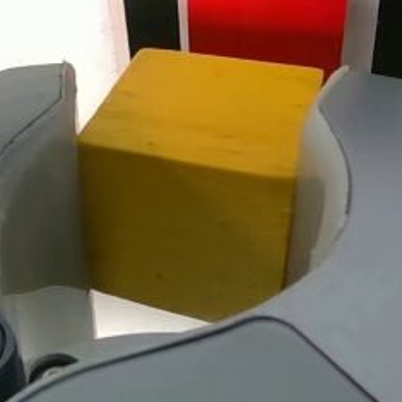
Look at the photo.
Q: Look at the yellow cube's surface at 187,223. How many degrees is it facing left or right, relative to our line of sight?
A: 14° left.
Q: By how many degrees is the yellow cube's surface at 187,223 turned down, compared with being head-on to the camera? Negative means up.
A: 34
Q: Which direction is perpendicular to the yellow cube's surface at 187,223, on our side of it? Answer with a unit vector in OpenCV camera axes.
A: [-0.18, 0.53, -0.83]
